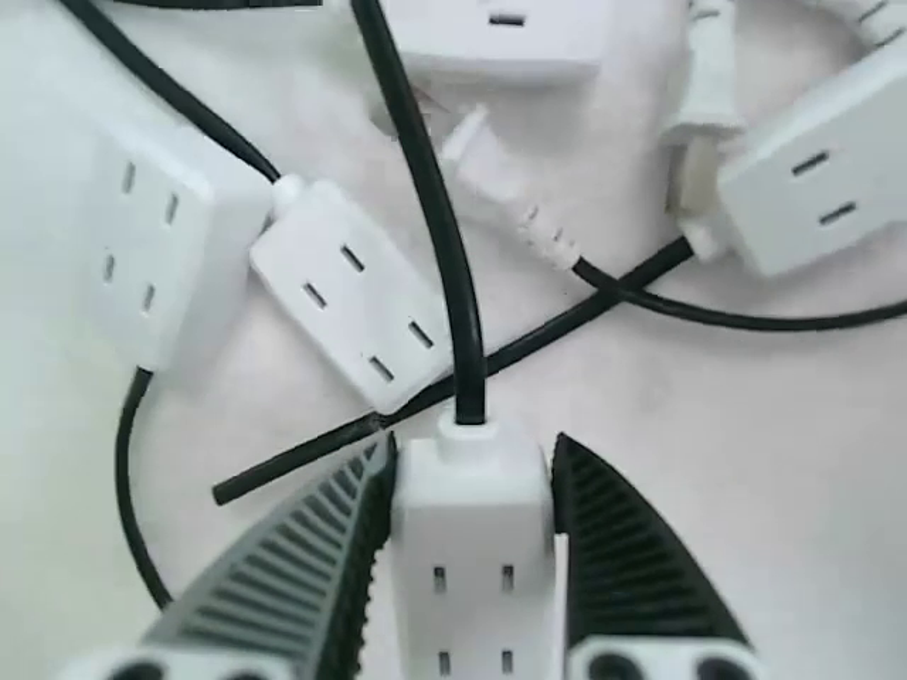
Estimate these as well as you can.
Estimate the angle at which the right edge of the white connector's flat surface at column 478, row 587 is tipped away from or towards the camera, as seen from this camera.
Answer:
2 deg towards
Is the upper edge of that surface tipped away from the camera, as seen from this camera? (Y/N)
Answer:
N
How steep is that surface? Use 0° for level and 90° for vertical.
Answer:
4 deg
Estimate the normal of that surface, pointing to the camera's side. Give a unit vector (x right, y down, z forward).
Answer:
[-0.05, 0.29, -0.96]
